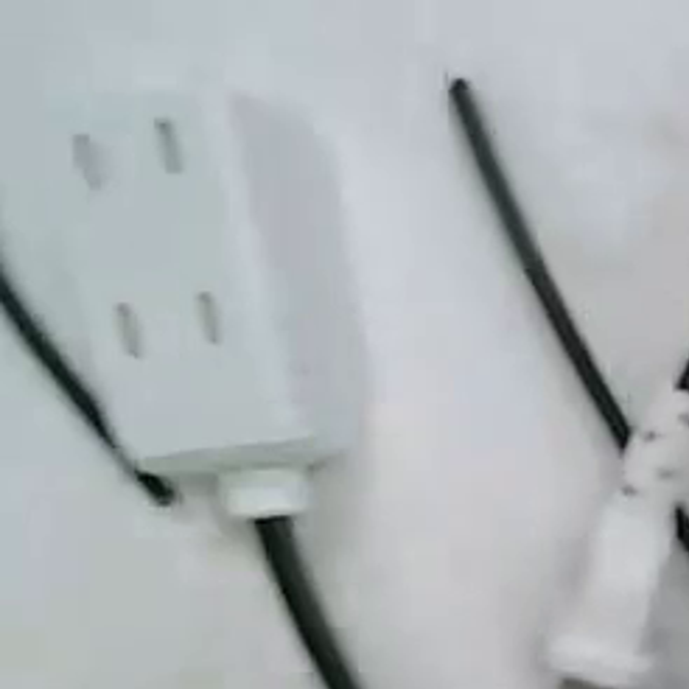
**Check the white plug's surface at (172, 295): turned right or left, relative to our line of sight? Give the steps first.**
Normal (right, down, forward): [-0.53, -0.02, -0.85]
Result: left

